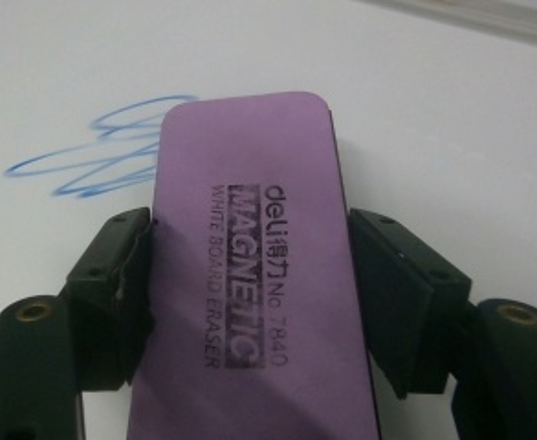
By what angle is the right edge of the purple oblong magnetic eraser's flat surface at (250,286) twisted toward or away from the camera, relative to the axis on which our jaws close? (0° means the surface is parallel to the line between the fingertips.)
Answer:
toward the camera by 10°
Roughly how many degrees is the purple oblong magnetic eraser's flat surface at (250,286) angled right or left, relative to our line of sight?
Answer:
left by 4°
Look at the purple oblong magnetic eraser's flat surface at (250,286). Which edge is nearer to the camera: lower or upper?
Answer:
the lower edge
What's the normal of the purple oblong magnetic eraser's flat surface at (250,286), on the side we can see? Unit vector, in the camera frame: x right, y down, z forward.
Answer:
x=-0.03, y=-0.42, z=-0.91
